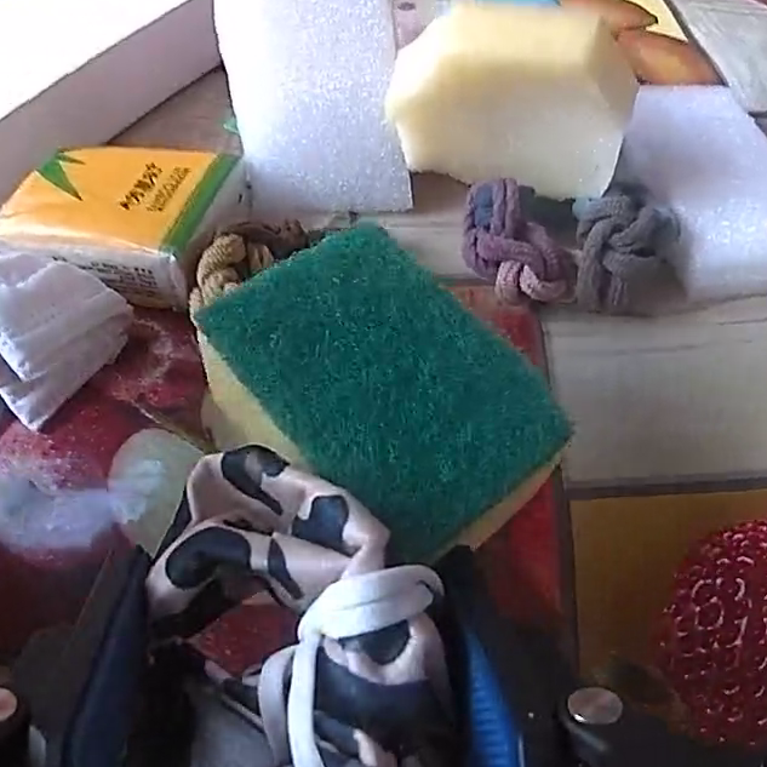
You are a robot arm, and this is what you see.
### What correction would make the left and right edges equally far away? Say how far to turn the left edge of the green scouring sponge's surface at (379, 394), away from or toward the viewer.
Turn it 2° away from the viewer.

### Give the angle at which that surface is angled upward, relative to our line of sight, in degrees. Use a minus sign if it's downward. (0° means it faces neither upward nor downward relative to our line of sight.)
30

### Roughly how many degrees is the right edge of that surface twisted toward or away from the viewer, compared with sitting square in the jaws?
4° toward the viewer.

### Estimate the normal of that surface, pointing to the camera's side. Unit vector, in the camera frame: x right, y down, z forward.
[0.03, -0.51, -0.86]

